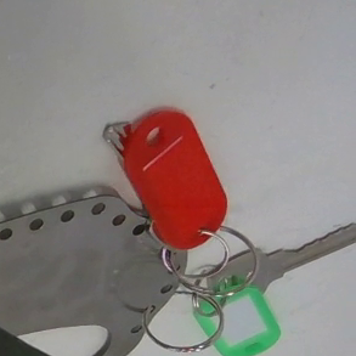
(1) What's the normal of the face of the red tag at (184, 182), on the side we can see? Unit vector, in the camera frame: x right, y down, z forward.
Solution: x=0.60, y=0.37, z=-0.71
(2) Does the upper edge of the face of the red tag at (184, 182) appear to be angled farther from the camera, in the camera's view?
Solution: No
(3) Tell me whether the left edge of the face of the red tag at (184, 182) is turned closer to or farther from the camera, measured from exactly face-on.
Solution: Closer to the camera
